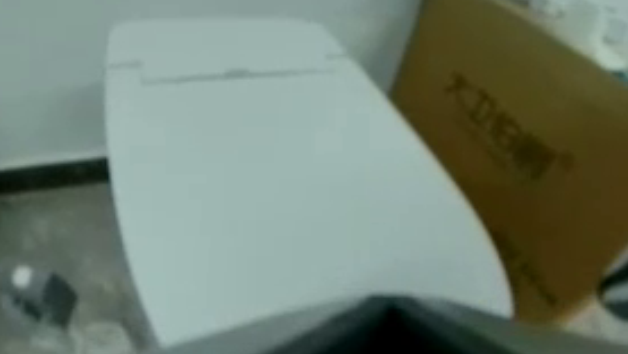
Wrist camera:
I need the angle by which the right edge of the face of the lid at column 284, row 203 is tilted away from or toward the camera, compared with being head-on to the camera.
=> Away by 8°
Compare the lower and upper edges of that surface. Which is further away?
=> Upper
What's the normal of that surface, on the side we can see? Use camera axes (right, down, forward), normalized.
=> (0.17, -0.65, -0.74)
